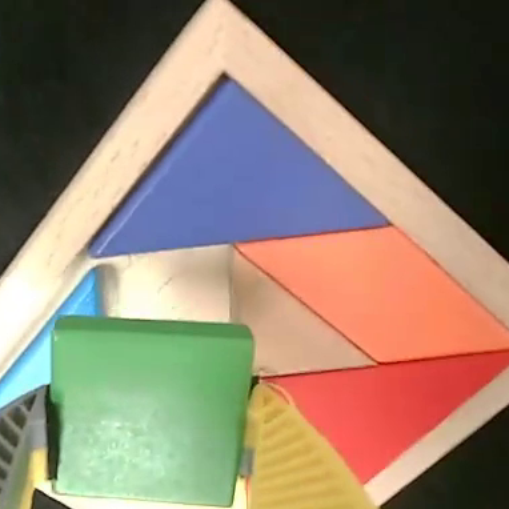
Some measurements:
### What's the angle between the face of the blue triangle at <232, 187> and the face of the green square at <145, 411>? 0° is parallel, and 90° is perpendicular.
15 degrees

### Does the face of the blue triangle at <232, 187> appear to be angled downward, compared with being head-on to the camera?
Yes

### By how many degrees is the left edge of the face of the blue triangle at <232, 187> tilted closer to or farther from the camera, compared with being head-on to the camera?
Closer to the camera by 10 degrees

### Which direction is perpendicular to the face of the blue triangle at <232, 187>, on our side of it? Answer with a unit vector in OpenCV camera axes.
[0.19, 0.39, -0.90]

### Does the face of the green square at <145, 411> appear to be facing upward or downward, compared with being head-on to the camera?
Downward

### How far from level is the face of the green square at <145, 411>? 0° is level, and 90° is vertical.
13 degrees

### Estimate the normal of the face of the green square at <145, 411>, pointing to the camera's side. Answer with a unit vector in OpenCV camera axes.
[0.16, 0.15, -0.98]

